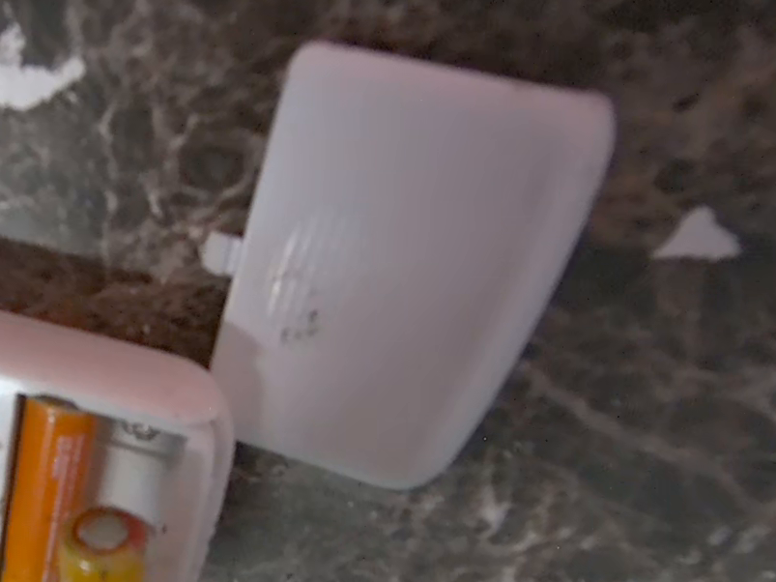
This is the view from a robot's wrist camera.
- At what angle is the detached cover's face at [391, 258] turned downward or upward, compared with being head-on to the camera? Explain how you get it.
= Normal (right, down, forward): (0.16, 0.35, -0.92)
Result: 18 degrees down
